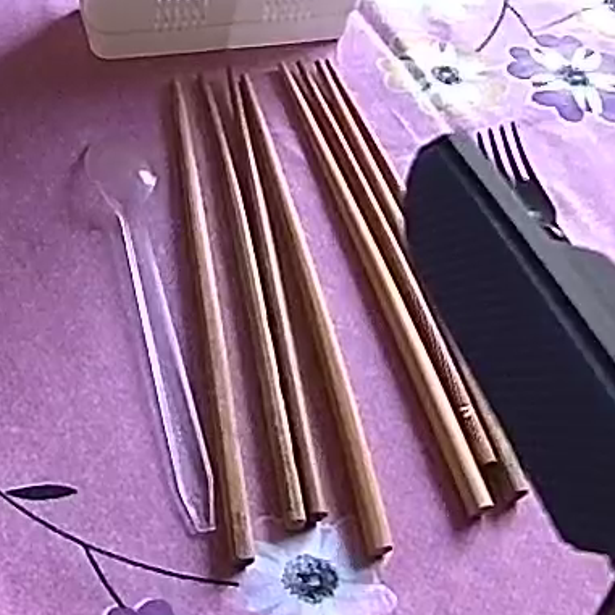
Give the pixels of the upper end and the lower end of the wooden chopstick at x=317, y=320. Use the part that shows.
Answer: x=241, y=81 and x=384, y=558
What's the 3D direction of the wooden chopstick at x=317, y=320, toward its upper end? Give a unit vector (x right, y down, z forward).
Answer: (-0.25, -0.78, 0.57)
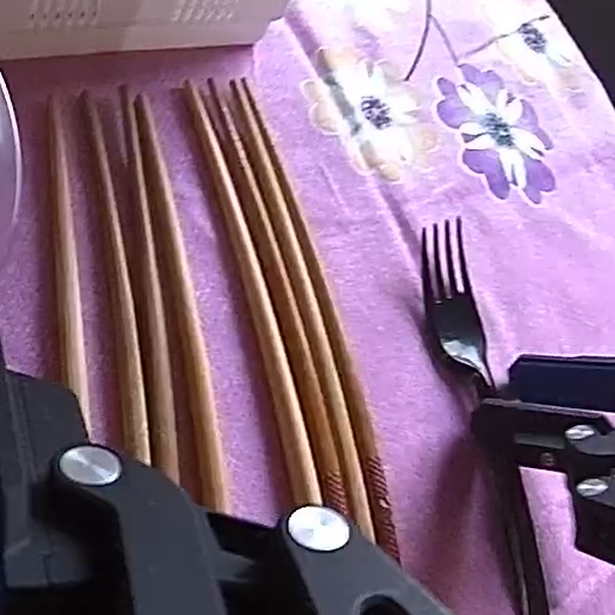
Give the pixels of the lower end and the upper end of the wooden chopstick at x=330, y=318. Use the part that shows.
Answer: x=396, y=562 and x=237, y=80
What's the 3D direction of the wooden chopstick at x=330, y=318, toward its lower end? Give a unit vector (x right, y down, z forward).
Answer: (0.34, 0.92, -0.21)
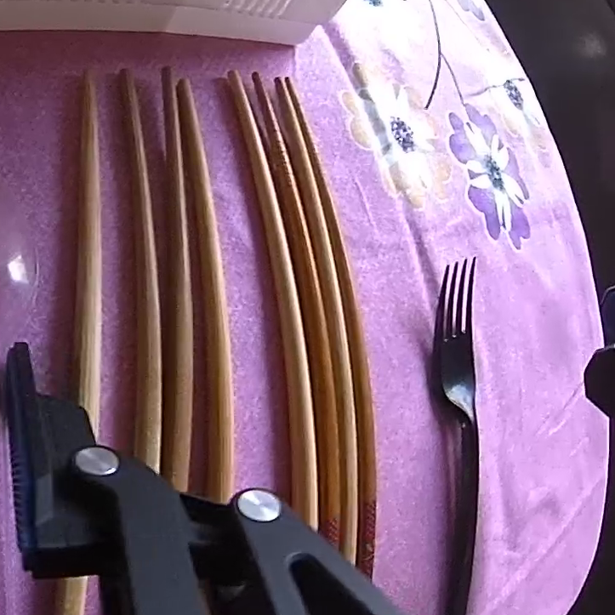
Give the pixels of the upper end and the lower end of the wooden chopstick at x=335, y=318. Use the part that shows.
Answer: x=274, y=80 and x=346, y=562
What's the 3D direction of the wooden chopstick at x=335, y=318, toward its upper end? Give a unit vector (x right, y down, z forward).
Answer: (-0.18, -0.98, 0.12)
